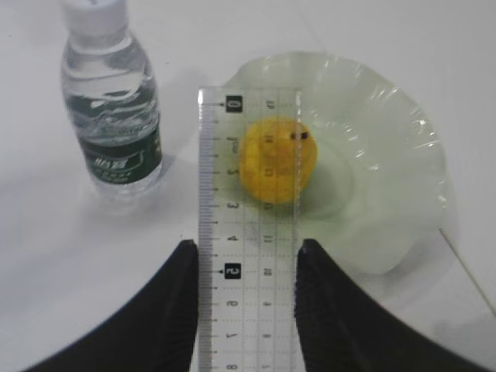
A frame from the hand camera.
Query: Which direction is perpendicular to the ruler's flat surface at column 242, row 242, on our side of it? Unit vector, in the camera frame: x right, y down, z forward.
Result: (0.09, 0.07, -0.99)
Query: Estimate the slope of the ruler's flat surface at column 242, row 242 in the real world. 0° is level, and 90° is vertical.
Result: 33 degrees.
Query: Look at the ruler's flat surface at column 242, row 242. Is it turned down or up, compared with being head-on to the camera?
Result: Down.
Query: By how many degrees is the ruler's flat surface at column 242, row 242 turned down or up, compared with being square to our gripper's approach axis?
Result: 22 degrees up.
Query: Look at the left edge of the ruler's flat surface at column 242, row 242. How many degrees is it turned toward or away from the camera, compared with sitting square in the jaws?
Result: 4 degrees toward.
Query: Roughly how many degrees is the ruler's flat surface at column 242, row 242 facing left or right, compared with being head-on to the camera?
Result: 5 degrees right.
